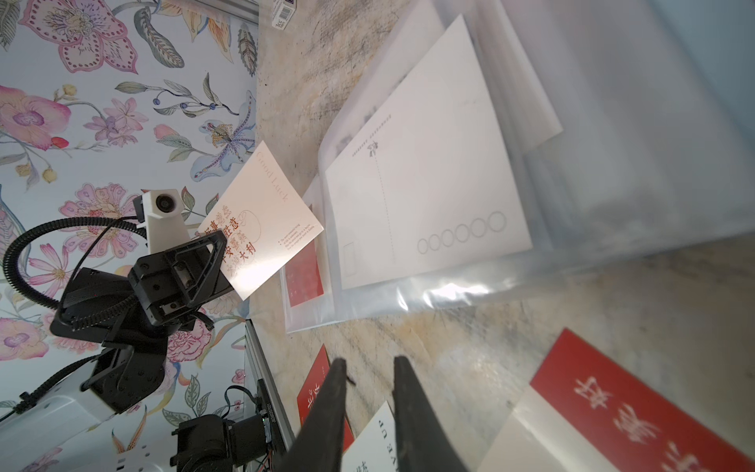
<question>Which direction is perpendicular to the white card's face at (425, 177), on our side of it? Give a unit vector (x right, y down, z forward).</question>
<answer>x=-0.81, y=0.06, z=-0.59</answer>
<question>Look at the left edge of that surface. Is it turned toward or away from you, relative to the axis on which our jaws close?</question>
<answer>Away</answer>
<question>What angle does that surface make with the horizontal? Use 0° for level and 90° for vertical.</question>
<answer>0 degrees</answer>
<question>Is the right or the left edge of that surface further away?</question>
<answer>Left</answer>
